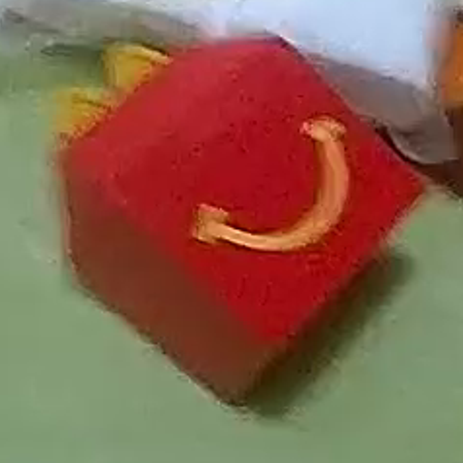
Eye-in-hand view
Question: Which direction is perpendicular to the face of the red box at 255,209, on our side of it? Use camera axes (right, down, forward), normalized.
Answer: (0.22, -0.33, -0.92)

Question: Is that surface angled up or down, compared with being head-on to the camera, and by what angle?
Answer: up by 21°

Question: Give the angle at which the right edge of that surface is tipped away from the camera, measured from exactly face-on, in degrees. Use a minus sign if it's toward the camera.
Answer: 15

